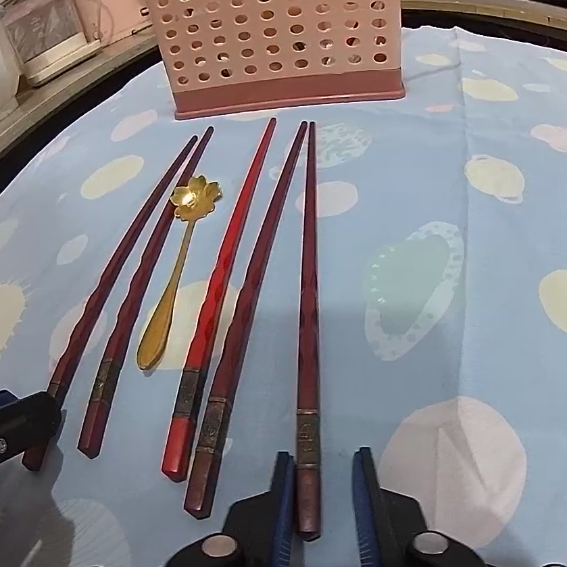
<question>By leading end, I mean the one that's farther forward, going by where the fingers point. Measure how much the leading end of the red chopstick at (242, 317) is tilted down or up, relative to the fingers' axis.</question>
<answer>43 degrees up.</answer>
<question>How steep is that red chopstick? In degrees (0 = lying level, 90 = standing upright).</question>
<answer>1 degree.</answer>
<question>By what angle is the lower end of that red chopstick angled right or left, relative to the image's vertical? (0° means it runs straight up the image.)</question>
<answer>16 degrees left.</answer>
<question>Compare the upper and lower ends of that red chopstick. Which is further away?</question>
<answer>Upper.</answer>
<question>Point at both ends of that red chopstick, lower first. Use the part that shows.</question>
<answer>(194, 517) and (305, 122)</answer>
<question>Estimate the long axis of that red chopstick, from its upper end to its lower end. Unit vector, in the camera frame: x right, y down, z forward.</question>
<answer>(-0.17, 0.73, -0.66)</answer>
